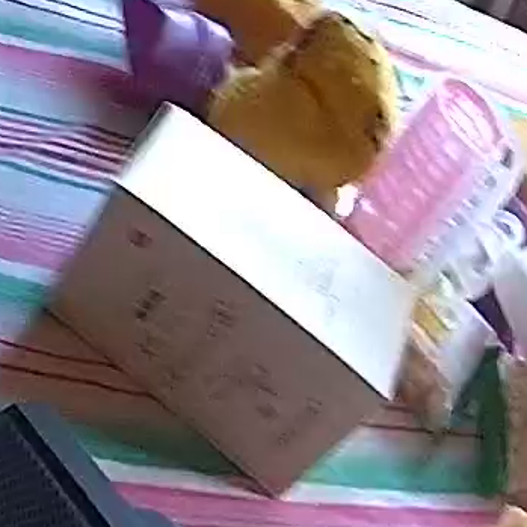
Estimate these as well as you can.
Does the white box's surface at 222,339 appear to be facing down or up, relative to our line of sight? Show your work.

Normal (right, down, forward): x=-0.25, y=0.49, z=-0.84
Result: down

